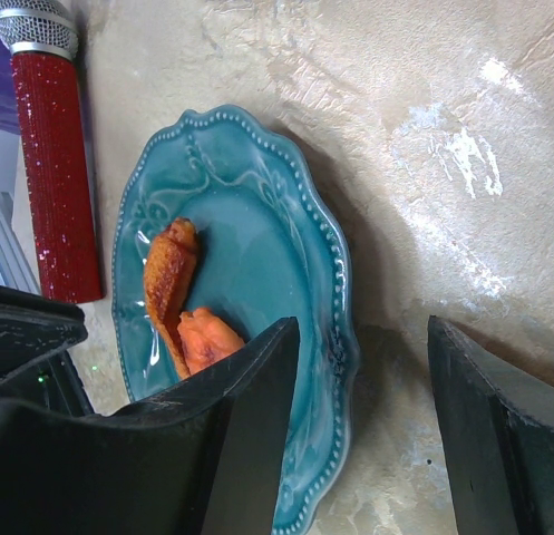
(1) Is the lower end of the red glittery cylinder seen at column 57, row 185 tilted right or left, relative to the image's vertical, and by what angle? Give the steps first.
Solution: Ends: lower column 75, row 303; upper column 36, row 52
Result: Right by 9°
